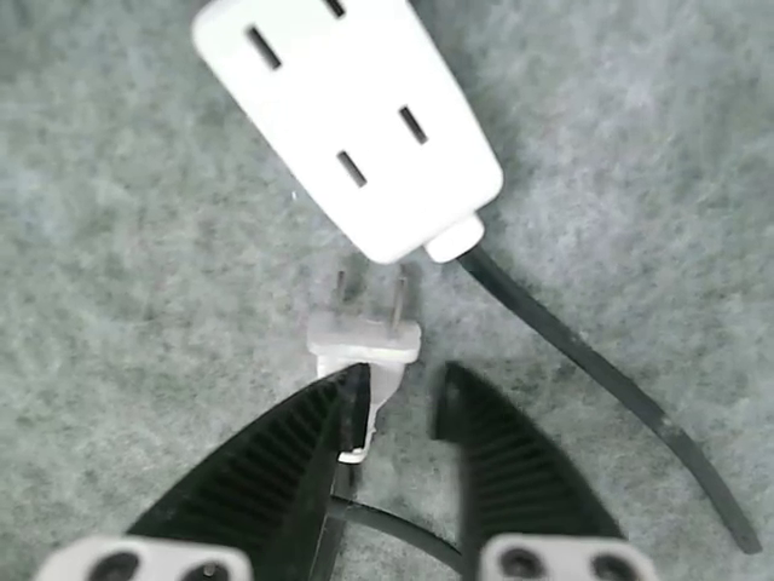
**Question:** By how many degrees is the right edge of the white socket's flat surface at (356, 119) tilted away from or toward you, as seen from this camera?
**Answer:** toward me by 4 degrees

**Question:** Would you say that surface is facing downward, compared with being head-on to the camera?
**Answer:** yes

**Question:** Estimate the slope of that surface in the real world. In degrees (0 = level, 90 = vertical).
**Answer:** 1 degree

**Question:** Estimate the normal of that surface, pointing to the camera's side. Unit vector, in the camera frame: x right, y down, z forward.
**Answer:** (-0.02, 0.44, -0.90)

